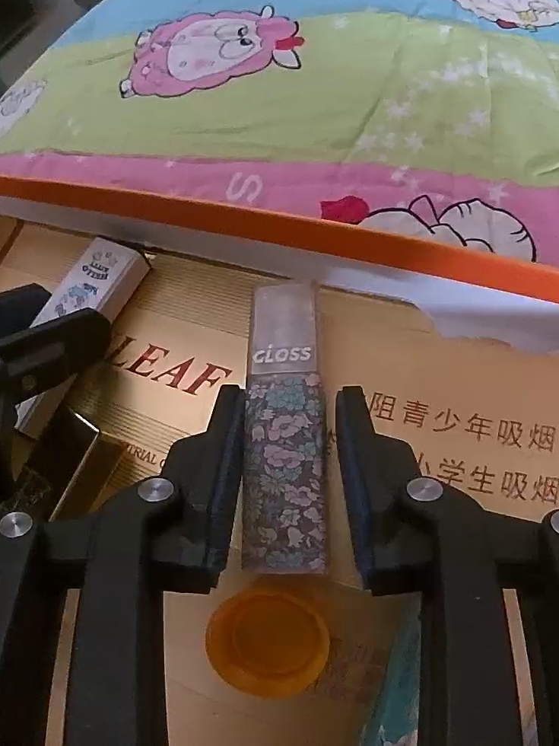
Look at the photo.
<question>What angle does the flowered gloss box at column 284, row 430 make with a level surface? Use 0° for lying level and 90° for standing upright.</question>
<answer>3 degrees</answer>
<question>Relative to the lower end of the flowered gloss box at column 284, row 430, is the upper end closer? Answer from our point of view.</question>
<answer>no</answer>
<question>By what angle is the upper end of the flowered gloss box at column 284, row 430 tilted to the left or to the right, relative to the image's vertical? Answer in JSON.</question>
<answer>{"direction": "none", "degrees": 0}</answer>
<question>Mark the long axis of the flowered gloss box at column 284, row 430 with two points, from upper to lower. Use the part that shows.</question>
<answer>column 283, row 282 and column 286, row 576</answer>
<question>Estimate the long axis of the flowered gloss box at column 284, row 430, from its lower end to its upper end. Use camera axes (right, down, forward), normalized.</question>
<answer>x=0.00, y=-0.91, z=0.41</answer>
